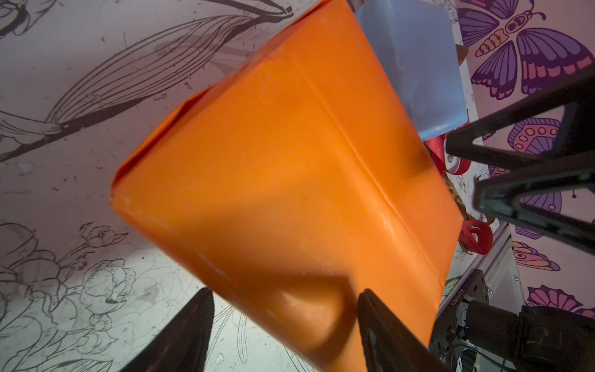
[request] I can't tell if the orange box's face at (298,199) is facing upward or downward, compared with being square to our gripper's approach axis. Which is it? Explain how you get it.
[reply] Normal (right, down, forward): (0.51, -0.06, -0.86)
Fingers: (-0.04, -0.47, 0.88)
Result: Up
